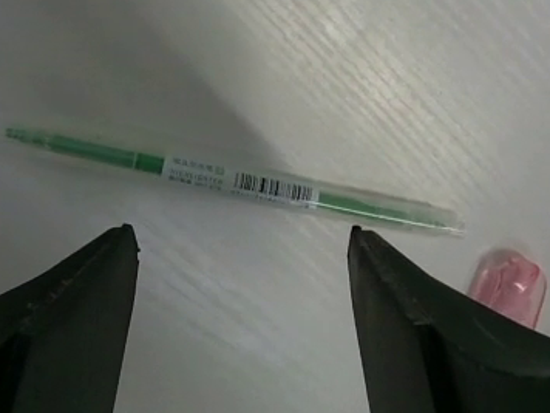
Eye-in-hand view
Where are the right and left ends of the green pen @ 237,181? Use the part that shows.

463,226 and 4,134

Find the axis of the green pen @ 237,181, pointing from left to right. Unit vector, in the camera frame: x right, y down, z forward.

[0.95, 0.18, 0.24]

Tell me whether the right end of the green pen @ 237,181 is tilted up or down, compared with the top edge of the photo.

Down

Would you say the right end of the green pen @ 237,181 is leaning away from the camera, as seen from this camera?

Yes

